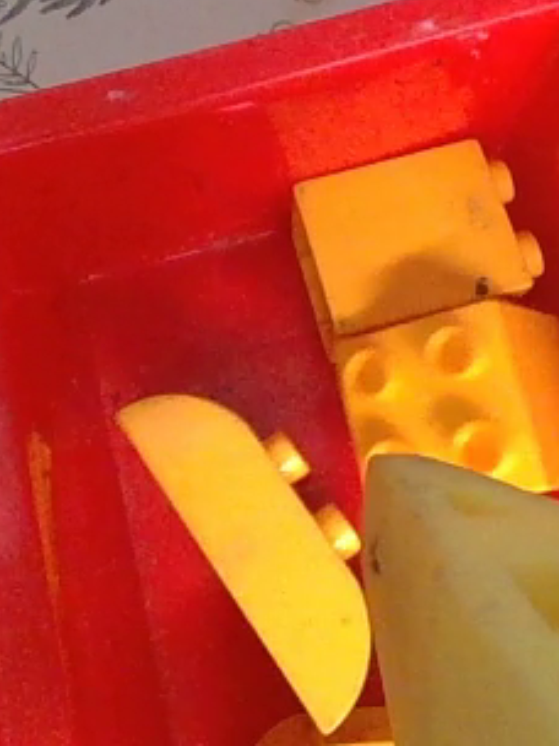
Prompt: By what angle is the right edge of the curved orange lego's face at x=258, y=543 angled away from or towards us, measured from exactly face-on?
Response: 2 degrees away from us

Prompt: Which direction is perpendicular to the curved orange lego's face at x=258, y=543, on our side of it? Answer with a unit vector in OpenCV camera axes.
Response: x=0.06, y=-0.19, z=-0.98

